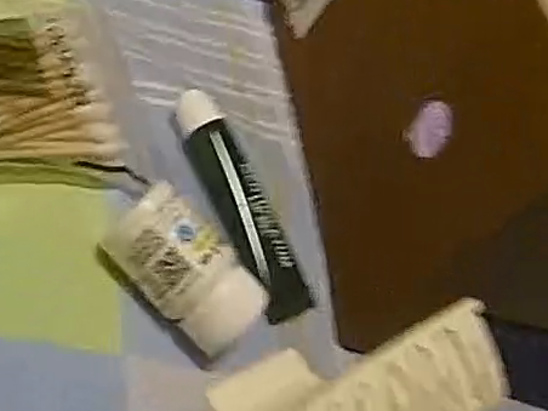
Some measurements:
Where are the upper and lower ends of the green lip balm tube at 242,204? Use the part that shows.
183,94 and 297,317
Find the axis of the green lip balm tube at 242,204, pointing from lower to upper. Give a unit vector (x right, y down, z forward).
[-0.48, -0.87, 0.14]
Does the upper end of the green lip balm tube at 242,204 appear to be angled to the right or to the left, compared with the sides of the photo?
left
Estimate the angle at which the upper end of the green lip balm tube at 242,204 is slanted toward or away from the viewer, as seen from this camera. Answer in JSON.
{"direction": "away", "degrees": 9}
